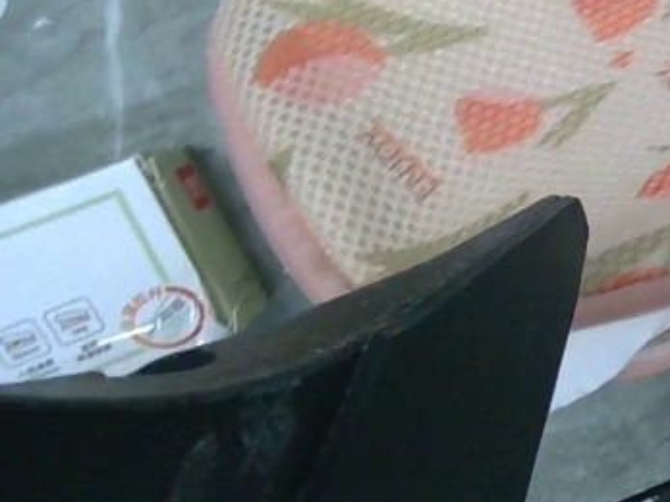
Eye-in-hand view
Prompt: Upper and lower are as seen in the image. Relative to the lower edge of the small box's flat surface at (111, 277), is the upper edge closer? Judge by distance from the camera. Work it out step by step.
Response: Normal (right, down, forward): [-0.13, 0.22, -0.97]
Result: Yes

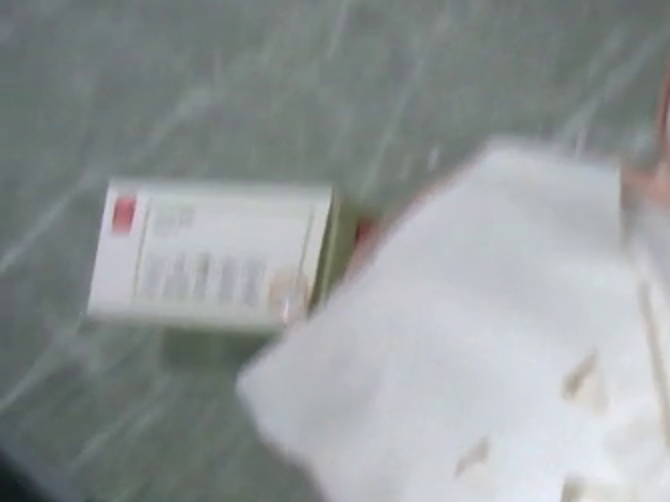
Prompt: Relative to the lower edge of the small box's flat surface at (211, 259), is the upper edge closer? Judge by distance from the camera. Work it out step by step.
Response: Normal (right, down, forward): [-0.67, -0.29, -0.69]
Result: No

